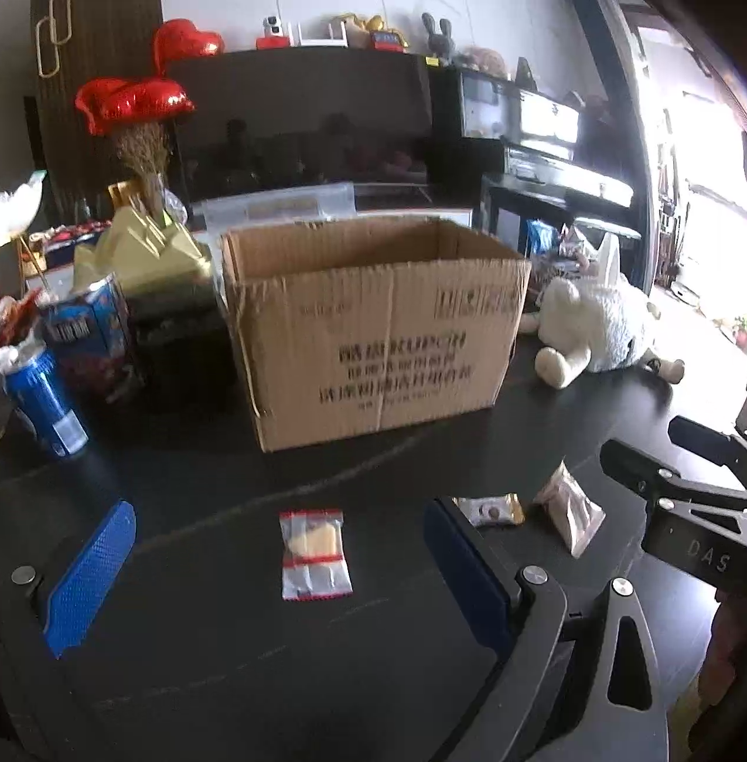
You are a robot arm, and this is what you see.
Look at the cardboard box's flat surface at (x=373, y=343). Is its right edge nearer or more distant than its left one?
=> More distant
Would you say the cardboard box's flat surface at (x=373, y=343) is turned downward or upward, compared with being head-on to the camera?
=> Down
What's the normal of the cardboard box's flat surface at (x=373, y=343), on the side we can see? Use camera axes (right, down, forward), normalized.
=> [0.33, 0.61, -0.72]
